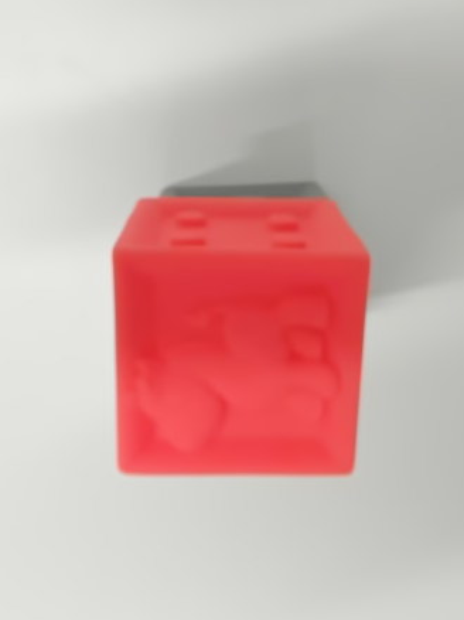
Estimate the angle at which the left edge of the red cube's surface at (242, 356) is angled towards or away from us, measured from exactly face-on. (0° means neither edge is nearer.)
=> towards us by 2°
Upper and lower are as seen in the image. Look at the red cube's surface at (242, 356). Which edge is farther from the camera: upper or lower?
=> the lower edge
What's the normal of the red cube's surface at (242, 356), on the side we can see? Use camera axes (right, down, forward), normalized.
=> x=0.02, y=0.32, z=-0.95
